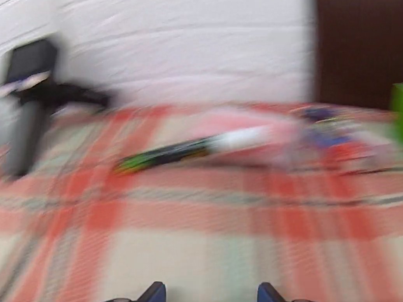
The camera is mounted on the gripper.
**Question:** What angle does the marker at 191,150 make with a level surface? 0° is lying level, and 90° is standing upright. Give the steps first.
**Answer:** Ends: left 114,169; right 268,134
Axis, right to left (right, down, forward): x=-0.93, y=0.20, z=0.31
Up: x=-0.08, y=-0.86, z=-0.51
Result: 15°.

